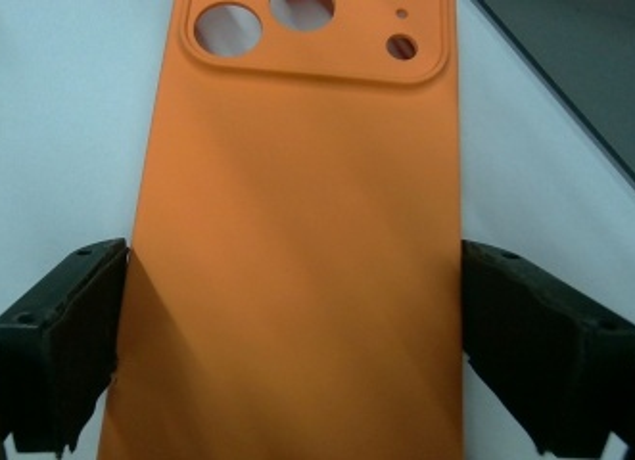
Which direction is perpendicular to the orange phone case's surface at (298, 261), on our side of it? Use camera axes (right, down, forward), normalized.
[0.13, -0.19, -0.97]
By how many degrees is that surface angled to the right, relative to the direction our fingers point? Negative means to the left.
-2
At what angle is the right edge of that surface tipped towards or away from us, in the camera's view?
5° away from us
